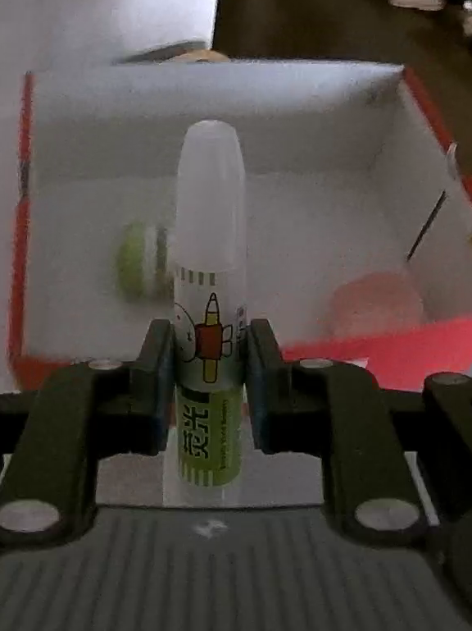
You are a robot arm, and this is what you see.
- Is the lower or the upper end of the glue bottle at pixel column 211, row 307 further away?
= Lower
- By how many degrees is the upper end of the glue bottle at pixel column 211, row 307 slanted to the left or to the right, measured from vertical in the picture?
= 0°
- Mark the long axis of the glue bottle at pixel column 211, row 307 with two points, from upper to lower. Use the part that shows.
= column 211, row 121 and column 209, row 493
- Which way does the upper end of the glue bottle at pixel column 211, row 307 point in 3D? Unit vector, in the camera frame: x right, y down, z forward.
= [0.01, -0.94, -0.34]
